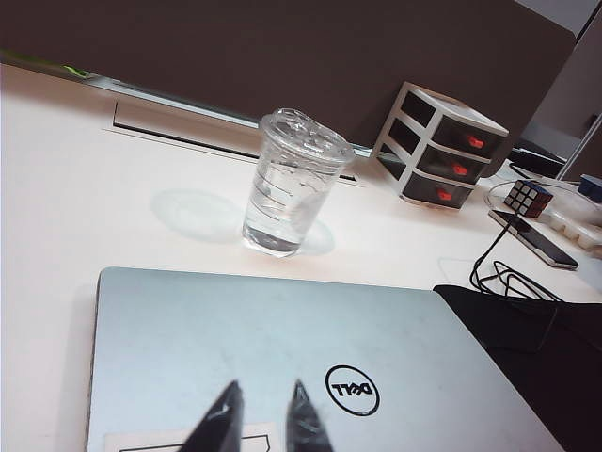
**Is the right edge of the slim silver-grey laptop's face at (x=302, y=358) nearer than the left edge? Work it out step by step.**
Normal (right, down, forward): (0.35, -0.82, -0.46)
Result: No

